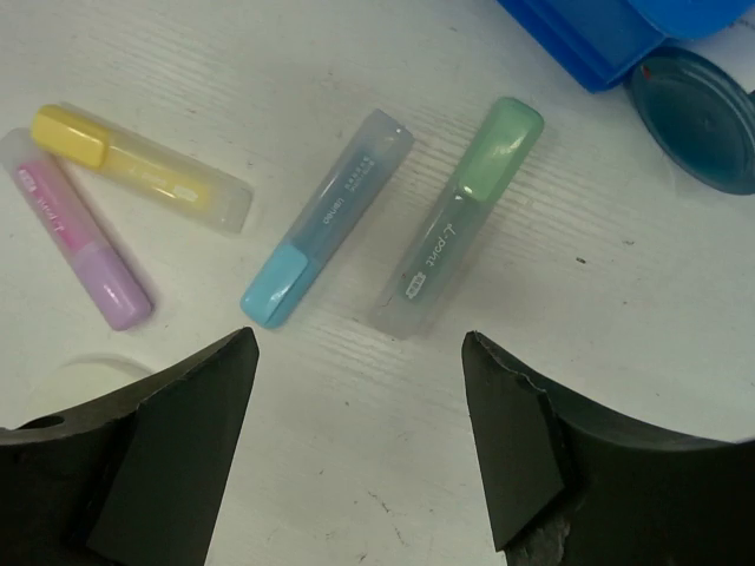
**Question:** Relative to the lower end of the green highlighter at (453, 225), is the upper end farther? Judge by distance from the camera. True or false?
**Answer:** False.

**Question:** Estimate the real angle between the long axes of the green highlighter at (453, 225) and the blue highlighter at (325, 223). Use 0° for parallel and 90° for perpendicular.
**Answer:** 13°.

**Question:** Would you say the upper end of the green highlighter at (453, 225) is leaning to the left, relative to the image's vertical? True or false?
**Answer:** False.

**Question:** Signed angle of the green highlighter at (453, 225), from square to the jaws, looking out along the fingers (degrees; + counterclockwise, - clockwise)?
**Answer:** -30

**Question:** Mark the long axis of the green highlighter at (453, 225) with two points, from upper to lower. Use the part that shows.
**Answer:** (524, 103) and (389, 335)

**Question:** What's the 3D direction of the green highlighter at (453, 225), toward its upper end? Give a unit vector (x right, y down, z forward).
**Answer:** x=0.46, y=-0.83, z=-0.32

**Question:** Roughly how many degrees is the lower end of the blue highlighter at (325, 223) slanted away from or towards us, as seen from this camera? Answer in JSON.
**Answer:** {"direction": "away", "degrees": 7}

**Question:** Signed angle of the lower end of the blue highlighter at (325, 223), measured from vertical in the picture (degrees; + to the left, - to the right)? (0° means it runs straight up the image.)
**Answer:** 36

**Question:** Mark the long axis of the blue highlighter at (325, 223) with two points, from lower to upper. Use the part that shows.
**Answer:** (254, 321) and (398, 123)

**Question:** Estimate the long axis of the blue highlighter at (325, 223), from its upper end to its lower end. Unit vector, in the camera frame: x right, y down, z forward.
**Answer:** x=-0.60, y=0.78, z=0.15

